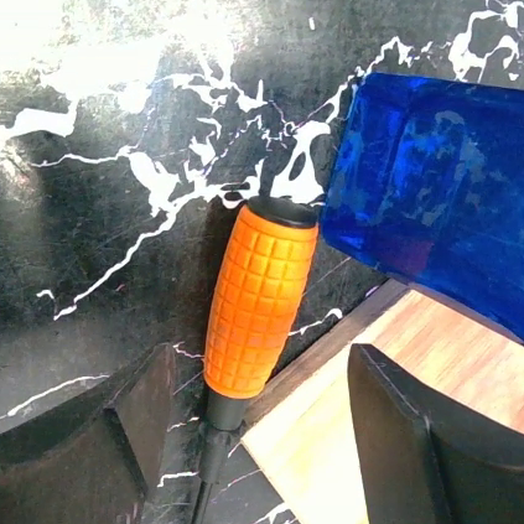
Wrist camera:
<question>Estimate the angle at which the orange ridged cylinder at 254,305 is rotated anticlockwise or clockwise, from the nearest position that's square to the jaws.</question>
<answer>16° clockwise</answer>
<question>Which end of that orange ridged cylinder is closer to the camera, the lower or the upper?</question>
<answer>upper</answer>
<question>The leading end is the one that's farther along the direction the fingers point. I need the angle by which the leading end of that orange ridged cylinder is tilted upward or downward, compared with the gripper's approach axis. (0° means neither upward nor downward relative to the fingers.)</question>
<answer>63° up</answer>
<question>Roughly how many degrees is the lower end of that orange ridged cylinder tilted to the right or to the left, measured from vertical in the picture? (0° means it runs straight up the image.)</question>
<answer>15° left</answer>
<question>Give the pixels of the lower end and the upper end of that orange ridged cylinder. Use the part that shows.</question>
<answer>229,397 and 279,214</answer>
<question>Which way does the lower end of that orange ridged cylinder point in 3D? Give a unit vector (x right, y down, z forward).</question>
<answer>[-0.25, 0.90, 0.35]</answer>
